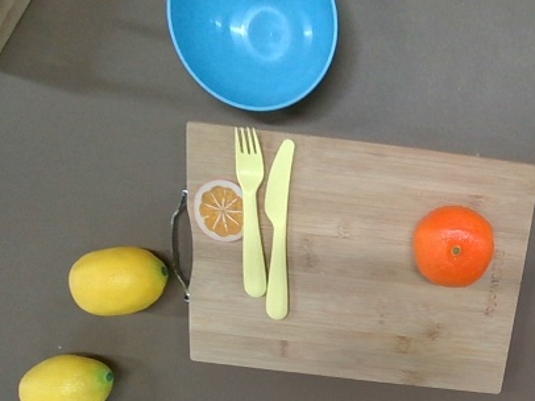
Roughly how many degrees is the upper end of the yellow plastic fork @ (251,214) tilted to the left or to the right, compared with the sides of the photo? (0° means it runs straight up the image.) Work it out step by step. Ends: upper (247,128); lower (255,296)
Result: 3° left
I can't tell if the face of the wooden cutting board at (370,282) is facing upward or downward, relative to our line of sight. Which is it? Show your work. Normal (right, down, forward): x=-0.27, y=0.10, z=-0.96
Result: down
